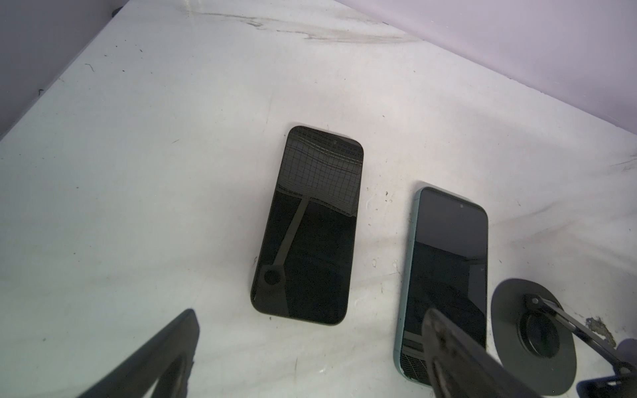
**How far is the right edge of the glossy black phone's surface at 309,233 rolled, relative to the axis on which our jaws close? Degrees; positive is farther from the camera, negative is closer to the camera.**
11

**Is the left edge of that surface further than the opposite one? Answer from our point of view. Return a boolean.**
false

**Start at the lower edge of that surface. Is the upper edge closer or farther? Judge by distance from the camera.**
farther

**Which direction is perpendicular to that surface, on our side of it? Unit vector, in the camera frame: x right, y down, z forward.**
(0.23, -0.30, -0.93)

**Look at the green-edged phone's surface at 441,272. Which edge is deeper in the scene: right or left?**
right

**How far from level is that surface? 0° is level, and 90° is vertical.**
1 degree

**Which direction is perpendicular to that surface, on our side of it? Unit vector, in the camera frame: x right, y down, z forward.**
(0.20, -0.30, -0.93)

